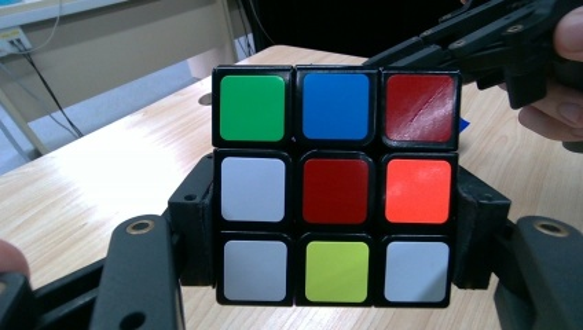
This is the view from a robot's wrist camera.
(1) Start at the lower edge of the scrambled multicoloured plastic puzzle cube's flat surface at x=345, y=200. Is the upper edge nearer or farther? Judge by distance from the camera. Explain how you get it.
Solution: Normal (right, down, forward): (-0.06, 0.11, -0.99)
Result: nearer
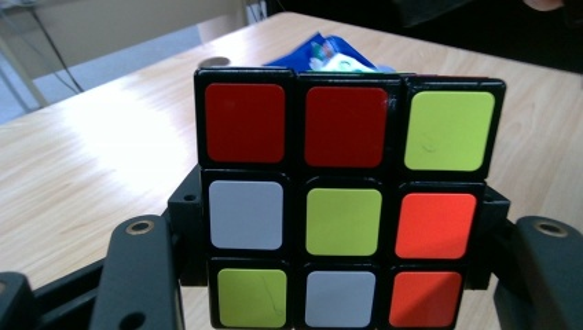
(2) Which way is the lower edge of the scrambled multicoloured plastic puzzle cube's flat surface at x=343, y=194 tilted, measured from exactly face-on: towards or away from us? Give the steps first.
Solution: Normal (right, down, forward): (-0.03, 0.26, -0.96)
Result: away
